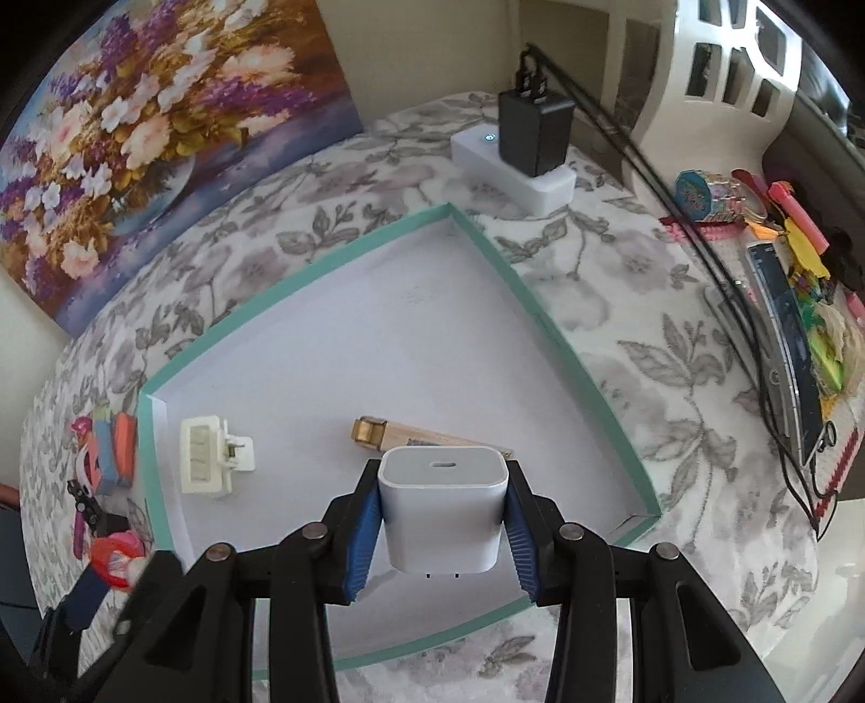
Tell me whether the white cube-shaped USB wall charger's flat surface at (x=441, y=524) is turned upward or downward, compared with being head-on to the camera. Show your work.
Normal (right, down, forward): x=-0.05, y=0.09, z=-0.99
Result: down
